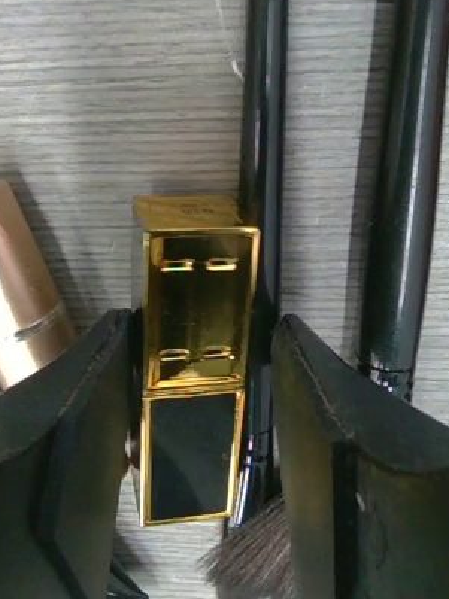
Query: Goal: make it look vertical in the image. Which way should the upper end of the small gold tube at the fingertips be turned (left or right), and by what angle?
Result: Turn it 3 degrees left
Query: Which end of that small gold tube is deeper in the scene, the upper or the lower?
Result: The lower end
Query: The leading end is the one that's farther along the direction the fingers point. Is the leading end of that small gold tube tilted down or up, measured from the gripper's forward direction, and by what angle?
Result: 55 degrees up
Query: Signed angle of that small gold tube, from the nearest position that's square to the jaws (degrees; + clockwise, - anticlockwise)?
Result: 4
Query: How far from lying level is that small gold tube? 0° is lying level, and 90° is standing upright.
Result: 6 degrees
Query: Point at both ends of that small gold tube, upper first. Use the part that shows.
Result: (201,194) and (184,526)
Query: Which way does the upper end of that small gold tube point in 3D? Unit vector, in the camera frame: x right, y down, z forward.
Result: x=0.06, y=-0.94, z=-0.34
